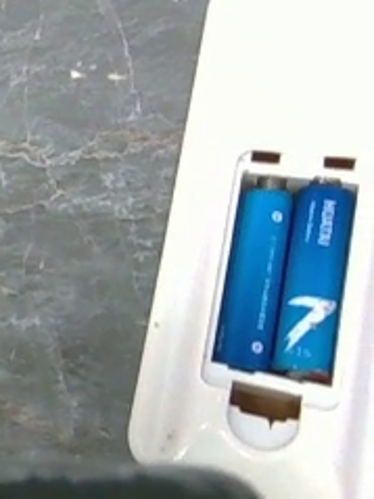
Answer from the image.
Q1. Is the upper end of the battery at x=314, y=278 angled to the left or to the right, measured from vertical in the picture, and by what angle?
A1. right by 8°

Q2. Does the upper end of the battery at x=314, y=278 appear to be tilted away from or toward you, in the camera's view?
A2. away

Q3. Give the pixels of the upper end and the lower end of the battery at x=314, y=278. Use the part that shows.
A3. x=327, y=181 and x=301, y=376

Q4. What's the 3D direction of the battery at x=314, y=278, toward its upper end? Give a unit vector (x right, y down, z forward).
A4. x=0.15, y=-0.94, z=0.30

